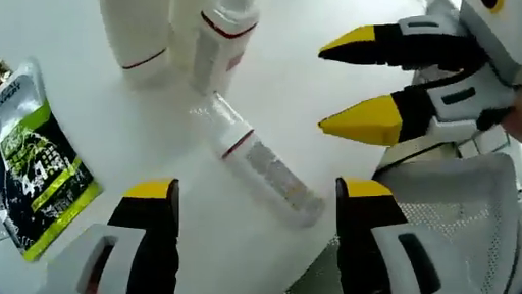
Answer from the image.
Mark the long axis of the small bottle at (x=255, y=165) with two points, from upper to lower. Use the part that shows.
(x=203, y=101) and (x=311, y=225)
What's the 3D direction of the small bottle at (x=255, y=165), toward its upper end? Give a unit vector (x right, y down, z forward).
(-0.65, -0.76, -0.01)
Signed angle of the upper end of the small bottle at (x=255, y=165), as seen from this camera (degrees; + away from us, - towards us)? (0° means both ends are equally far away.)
-4
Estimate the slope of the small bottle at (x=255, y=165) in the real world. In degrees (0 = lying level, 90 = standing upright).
1 degree
